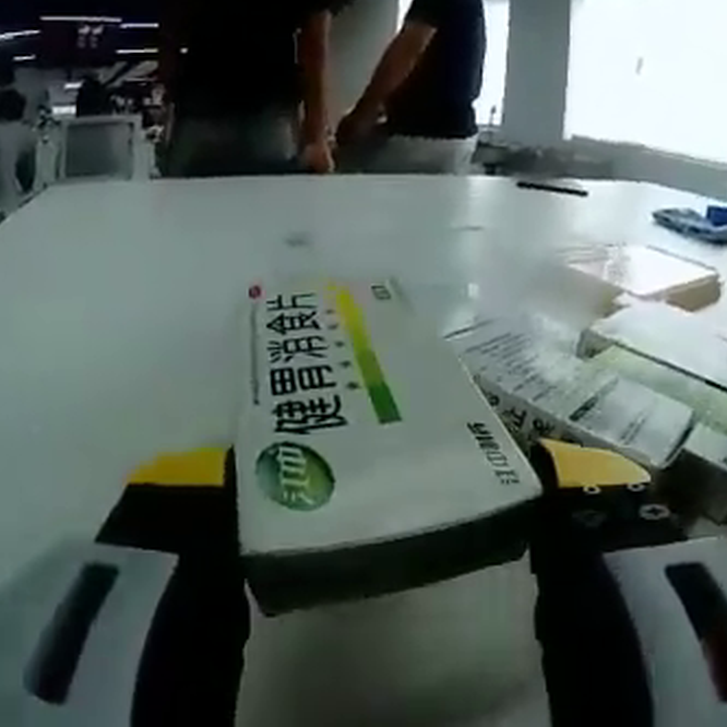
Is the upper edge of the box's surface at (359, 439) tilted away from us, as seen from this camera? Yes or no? Yes.
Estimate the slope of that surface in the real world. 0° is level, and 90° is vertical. 8 deg.
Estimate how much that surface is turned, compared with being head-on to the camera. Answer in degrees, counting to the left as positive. 3
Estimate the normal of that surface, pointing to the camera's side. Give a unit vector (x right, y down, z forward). x=-0.03, y=-0.78, z=-0.63
